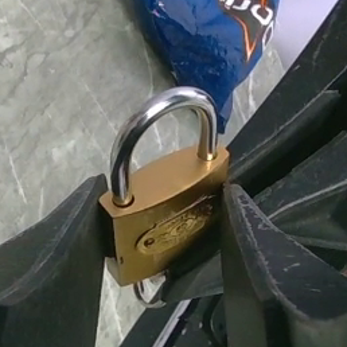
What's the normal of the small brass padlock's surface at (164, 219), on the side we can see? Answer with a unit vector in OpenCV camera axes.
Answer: (0.57, 0.53, -0.63)
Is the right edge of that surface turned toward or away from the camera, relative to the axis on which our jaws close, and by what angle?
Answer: 37 degrees away
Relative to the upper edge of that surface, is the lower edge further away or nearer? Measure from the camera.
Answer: Further away
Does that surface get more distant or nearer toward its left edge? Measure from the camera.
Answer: Nearer
